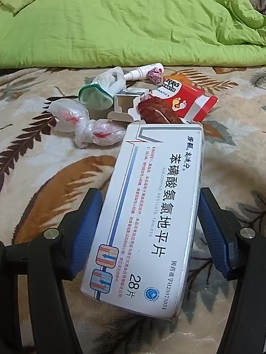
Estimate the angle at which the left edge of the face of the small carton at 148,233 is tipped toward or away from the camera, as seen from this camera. Away from the camera by 14°
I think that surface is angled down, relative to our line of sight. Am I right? No
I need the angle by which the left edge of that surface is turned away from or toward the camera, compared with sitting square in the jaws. Away from the camera by 14°
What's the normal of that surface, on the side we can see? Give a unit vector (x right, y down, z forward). [-0.30, -0.45, -0.84]
